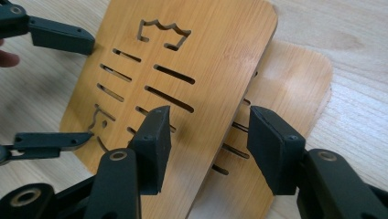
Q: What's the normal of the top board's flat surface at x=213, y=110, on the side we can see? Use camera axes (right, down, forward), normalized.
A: x=-0.43, y=-0.11, z=-0.90
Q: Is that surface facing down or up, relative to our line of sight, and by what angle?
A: Up by 6 deg
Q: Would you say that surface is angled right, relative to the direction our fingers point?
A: No
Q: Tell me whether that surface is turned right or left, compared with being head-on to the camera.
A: Left
